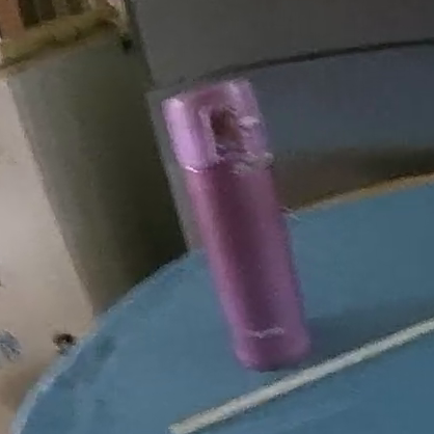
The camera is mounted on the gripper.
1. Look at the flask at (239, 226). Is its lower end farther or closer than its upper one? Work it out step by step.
Ends: lower (274, 369); upper (207, 83)
Axis, upper to lower (right, down, forward): x=0.23, y=0.90, z=0.38
Result: Farther
